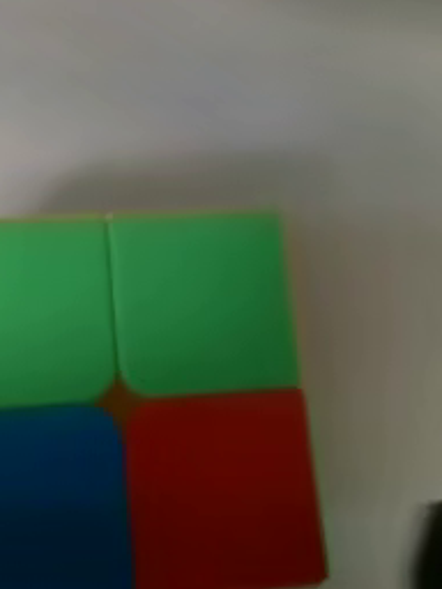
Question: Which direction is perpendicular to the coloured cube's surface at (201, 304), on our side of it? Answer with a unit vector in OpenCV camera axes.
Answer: x=0.29, y=-0.22, z=-0.93

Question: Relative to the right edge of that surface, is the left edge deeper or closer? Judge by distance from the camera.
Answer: closer

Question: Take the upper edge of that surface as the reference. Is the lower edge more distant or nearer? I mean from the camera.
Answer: nearer

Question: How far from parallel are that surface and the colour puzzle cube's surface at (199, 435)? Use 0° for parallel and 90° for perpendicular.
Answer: 1°

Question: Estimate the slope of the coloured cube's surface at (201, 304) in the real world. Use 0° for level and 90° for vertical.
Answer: 5°

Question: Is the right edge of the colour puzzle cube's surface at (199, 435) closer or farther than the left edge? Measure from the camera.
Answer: farther

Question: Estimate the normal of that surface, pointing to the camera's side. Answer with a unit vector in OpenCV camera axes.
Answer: x=0.28, y=-0.24, z=-0.93

